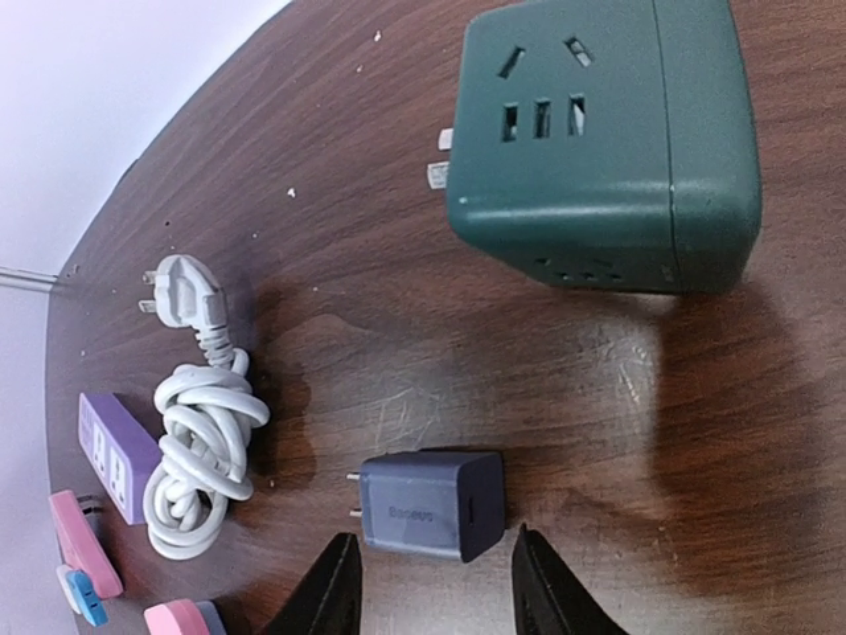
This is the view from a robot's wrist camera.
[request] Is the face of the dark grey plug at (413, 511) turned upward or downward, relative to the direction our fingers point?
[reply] Up.
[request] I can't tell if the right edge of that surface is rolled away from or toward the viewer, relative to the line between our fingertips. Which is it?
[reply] Toward.
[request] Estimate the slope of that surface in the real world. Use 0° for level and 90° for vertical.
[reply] 0°.
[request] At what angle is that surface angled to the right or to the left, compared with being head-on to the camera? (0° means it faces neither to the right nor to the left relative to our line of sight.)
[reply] 37° left.
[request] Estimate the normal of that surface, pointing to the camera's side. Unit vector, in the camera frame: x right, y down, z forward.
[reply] (-0.57, -0.11, -0.82)
